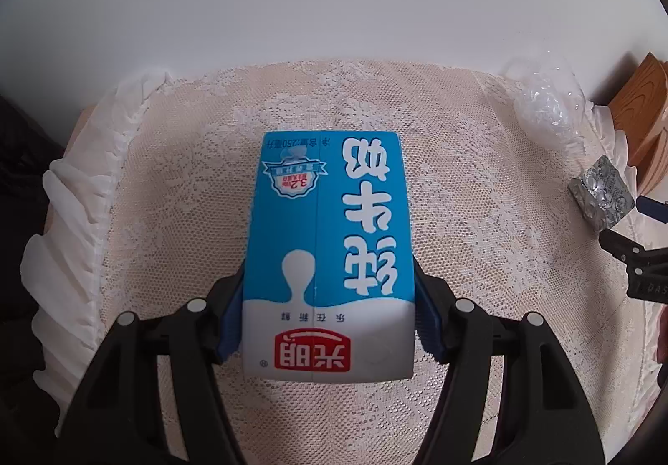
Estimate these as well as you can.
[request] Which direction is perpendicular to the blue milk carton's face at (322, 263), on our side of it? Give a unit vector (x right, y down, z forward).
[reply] (0.00, -0.28, -0.96)
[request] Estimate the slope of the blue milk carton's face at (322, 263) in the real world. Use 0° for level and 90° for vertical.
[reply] 5°.
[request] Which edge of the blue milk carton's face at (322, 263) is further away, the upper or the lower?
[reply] Upper.
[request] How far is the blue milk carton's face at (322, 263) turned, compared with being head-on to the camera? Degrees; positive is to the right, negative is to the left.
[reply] -2
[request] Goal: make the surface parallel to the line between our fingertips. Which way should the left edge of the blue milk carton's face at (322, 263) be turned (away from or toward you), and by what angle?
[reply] Turn it toward me by 2°.
